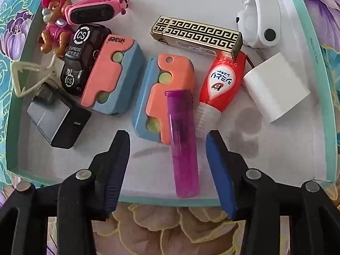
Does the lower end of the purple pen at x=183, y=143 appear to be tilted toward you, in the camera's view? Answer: No.
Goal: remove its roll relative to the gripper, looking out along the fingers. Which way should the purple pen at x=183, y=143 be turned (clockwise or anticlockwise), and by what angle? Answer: Turn it 6° clockwise.
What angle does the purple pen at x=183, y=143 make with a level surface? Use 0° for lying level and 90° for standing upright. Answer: 21°.
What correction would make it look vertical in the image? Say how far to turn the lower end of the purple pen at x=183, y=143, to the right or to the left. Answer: Turn it 5° left.
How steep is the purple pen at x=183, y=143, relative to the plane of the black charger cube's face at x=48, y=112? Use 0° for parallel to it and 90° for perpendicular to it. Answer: 24°.
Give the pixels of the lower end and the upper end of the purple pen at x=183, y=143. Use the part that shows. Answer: x=188, y=197 and x=178, y=89
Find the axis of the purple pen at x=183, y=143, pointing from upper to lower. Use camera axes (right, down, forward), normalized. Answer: x=0.10, y=0.96, z=0.25
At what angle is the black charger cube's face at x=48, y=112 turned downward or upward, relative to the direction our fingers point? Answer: 35° up.
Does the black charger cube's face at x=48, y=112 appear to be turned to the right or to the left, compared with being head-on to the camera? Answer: Left.
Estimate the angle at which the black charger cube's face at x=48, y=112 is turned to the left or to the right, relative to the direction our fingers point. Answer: 18° left.
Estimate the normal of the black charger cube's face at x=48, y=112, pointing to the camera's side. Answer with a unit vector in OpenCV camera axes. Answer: x=-0.23, y=-0.14, z=-0.96
